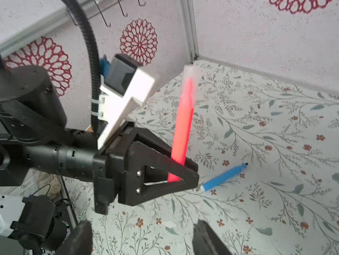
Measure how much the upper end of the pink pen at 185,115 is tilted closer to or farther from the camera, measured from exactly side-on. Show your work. Ends: upper 193,65; lower 177,163
Axis, lower to upper (right, down, forward): x=0.14, y=-0.92, z=-0.37
Result: 19° closer to the camera
